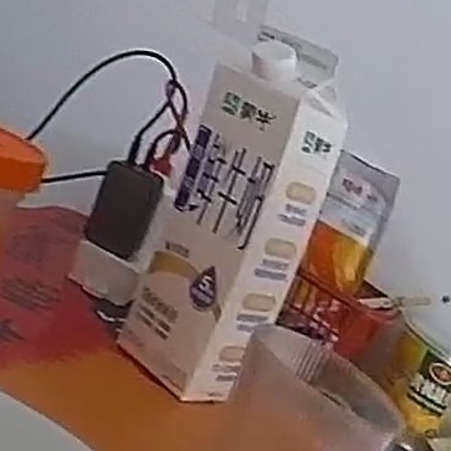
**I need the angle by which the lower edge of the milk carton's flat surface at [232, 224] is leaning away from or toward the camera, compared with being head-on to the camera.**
7 degrees toward the camera

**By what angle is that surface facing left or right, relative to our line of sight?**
32 degrees left

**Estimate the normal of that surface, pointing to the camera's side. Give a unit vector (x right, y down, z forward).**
(-0.54, -0.10, -0.84)

